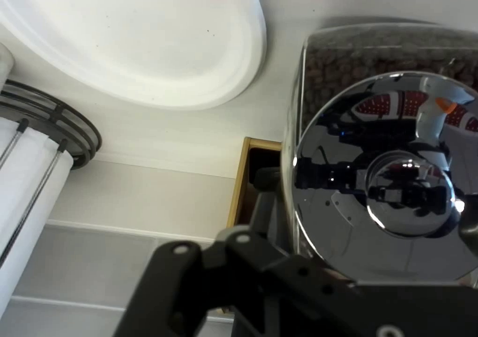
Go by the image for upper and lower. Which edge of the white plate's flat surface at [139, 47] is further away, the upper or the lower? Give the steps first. Normal (right, down, forward): x=-0.18, y=0.84, z=-0.52
Result: lower
